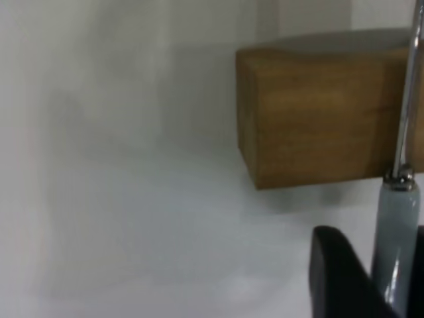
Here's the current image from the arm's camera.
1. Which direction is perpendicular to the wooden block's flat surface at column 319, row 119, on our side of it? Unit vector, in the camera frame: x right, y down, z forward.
(0.11, 0.26, -0.96)
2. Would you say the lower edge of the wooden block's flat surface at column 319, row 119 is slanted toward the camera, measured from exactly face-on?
No
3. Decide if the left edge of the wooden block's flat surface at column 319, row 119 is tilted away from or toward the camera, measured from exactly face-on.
Toward
